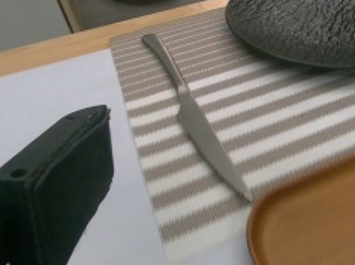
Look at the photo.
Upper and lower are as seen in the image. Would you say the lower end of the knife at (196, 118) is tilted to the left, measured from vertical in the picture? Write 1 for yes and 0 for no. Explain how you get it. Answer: Ends: lower (241, 206); upper (151, 32)
Result: 0
